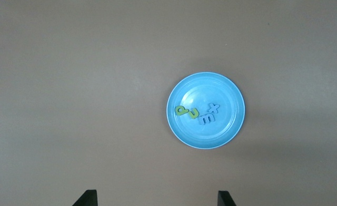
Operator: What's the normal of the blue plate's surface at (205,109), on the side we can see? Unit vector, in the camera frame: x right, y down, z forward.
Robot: [-0.15, 0.02, -0.99]
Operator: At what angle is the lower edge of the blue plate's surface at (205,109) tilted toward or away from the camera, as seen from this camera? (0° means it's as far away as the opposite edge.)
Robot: 3 degrees away from the camera
